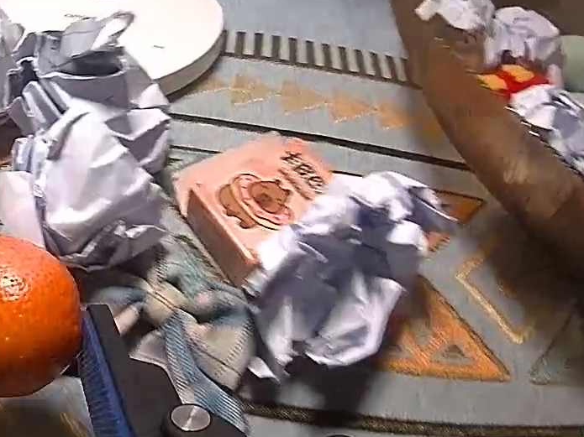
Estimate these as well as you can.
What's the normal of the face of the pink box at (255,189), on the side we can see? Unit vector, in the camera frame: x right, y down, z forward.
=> x=0.22, y=-0.64, z=-0.74
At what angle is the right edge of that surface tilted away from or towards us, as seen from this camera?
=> away by 12°
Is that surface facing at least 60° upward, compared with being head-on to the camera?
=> no
